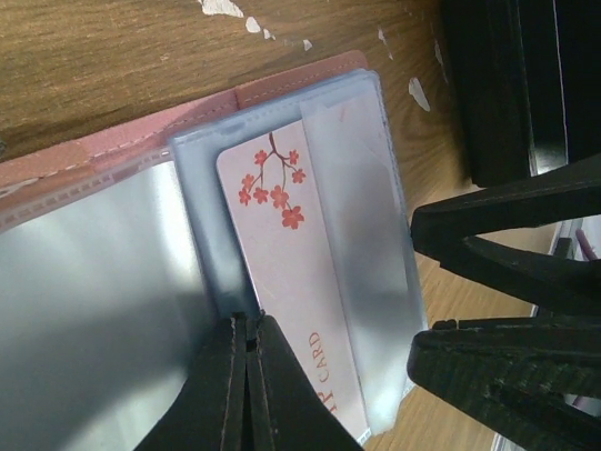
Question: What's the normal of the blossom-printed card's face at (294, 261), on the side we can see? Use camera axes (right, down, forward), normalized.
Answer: [0.71, 0.08, -0.70]

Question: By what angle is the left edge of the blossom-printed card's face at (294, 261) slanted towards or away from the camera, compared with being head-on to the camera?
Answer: Towards by 45 degrees

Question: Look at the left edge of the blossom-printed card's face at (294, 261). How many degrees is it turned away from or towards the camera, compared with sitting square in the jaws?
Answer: Towards by 39 degrees

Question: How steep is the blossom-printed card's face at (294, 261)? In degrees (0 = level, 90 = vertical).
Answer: 8 degrees

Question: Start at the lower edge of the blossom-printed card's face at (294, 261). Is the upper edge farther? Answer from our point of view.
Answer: Nope

